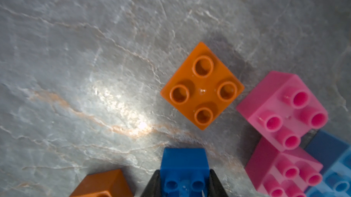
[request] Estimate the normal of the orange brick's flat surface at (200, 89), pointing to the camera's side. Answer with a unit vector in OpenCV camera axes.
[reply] x=-0.02, y=0.29, z=-0.96
